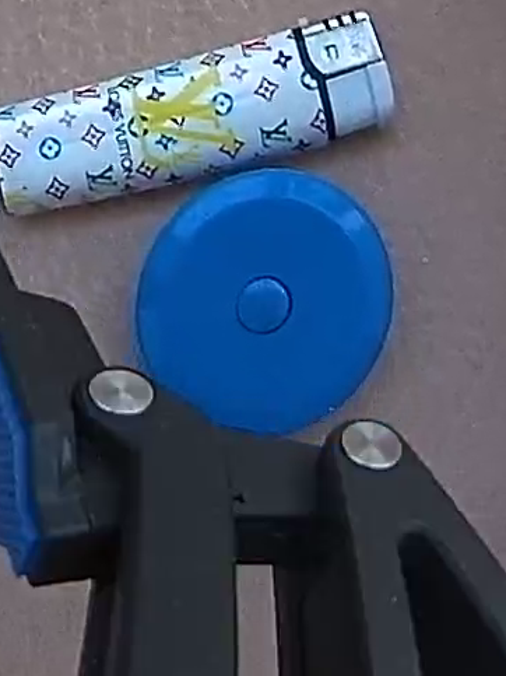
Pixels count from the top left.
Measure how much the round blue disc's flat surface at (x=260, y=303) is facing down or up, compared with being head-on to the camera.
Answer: Down by 4 degrees
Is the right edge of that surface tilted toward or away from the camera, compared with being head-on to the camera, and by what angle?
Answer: Toward the camera by 1 degree
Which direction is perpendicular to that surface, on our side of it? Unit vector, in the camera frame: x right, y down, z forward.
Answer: (-0.02, 0.11, -0.99)
